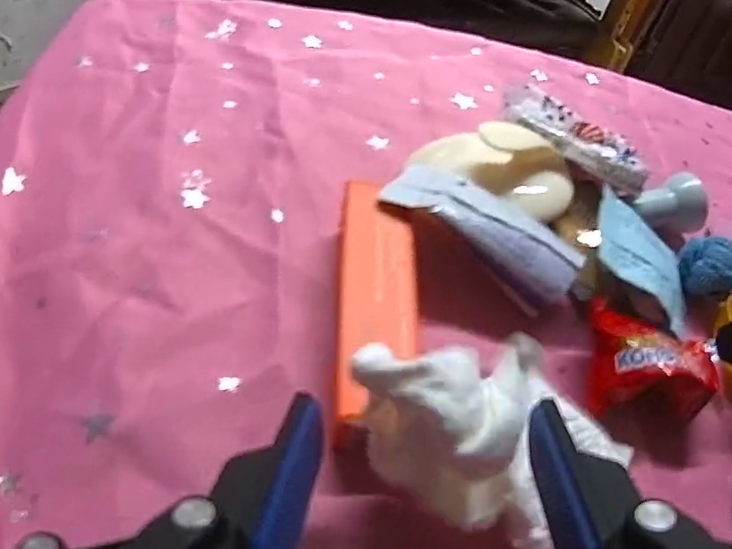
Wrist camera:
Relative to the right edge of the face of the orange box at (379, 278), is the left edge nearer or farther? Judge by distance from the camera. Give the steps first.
Normal (right, down, forward): [0.21, -0.60, -0.77]
Result: nearer
